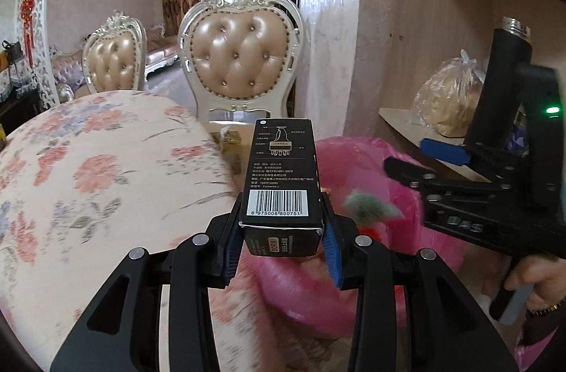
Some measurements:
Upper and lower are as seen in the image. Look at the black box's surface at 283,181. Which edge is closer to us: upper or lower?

lower

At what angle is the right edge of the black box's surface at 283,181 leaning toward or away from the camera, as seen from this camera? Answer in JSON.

{"direction": "none", "degrees": 0}

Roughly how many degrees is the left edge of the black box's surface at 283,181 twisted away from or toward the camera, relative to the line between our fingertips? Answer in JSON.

{"direction": "none", "degrees": 0}

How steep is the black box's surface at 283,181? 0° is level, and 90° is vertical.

7°

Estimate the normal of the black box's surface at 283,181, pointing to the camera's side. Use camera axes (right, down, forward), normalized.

[0.00, -0.63, -0.78]

